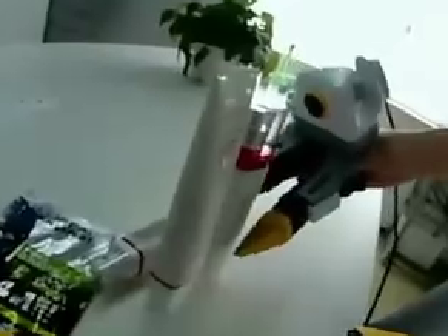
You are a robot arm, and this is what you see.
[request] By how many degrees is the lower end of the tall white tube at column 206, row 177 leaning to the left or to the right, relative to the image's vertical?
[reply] 17 deg to the left
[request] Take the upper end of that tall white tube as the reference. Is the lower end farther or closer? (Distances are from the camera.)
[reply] Farther
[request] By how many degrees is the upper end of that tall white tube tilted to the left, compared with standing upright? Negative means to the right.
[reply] 1
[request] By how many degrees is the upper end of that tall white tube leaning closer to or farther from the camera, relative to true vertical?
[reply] 0 deg
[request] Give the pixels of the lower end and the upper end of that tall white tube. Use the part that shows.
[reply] column 171, row 288 and column 240, row 66
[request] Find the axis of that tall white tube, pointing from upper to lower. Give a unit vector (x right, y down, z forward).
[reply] x=-0.29, y=0.86, z=0.42
